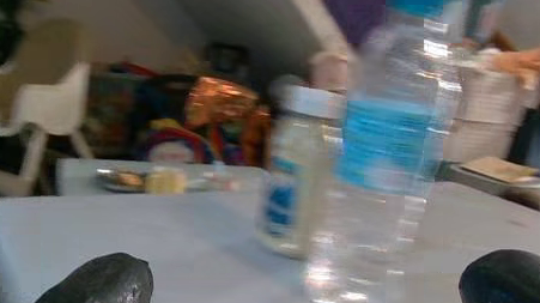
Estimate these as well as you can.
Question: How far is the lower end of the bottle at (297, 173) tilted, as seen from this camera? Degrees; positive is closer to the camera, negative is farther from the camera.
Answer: -4

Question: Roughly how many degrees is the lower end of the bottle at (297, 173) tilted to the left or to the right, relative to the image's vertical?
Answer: To the left by 13 deg

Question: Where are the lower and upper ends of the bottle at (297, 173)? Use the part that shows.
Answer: (279, 254) and (316, 89)

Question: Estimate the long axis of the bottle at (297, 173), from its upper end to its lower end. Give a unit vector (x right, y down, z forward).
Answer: [-0.21, 0.98, 0.04]

